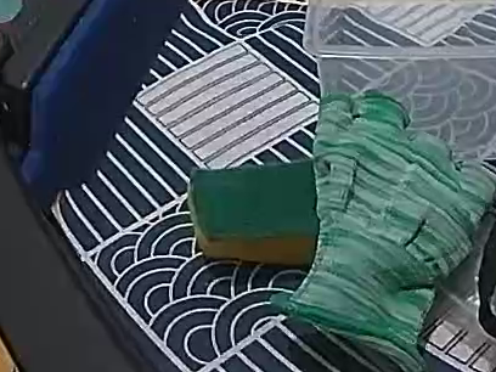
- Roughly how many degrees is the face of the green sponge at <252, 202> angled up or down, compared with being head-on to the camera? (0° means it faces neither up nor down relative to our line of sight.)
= 26° up
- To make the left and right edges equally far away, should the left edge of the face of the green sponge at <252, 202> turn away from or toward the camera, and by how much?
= turn it 9° toward the camera
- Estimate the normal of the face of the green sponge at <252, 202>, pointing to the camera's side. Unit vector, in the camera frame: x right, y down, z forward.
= (-0.14, -0.46, -0.88)
